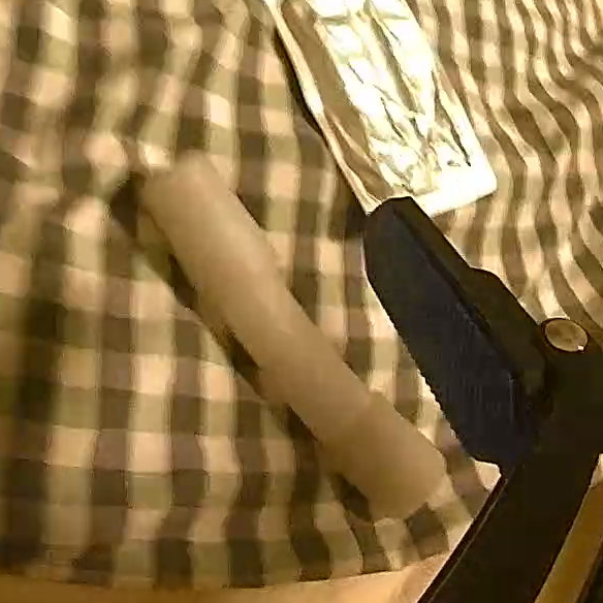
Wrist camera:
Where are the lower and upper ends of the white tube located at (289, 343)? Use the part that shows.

(417, 509) and (162, 169)

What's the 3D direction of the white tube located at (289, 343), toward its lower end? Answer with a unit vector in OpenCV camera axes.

[0.59, 0.79, 0.18]

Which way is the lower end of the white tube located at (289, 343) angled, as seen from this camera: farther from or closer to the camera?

farther

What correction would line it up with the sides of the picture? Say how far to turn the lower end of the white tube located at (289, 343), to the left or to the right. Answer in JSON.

{"turn": "left", "degrees": 37}

